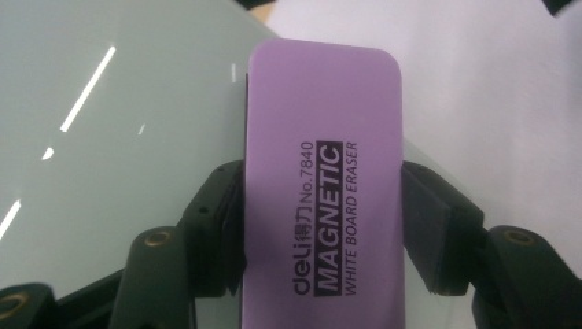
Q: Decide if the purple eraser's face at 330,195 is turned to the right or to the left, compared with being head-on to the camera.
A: To the right
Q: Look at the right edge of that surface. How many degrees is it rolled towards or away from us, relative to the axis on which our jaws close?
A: Away from us by 8 deg
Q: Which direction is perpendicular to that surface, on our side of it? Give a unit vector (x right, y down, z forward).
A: x=0.14, y=-0.12, z=-0.98
